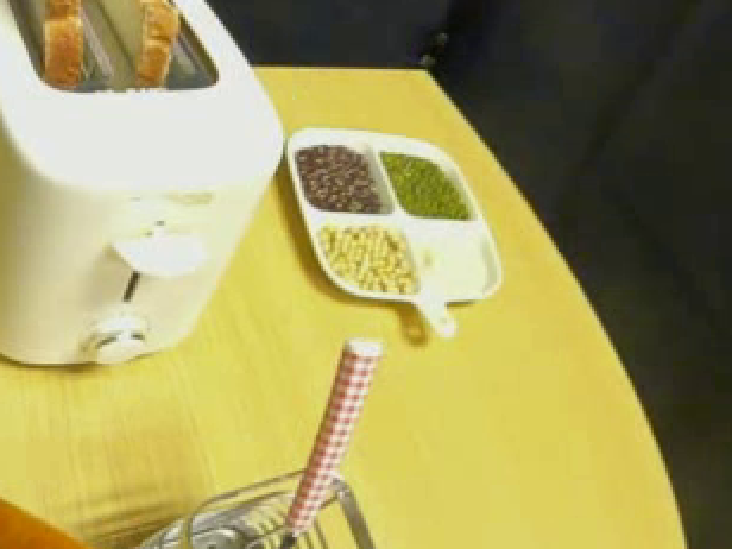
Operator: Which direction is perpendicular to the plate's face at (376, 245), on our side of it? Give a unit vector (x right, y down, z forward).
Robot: x=0.47, y=-0.55, z=-0.69
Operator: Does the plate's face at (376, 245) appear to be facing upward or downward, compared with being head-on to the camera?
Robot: upward
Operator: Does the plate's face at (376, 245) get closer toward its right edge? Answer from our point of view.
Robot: nope
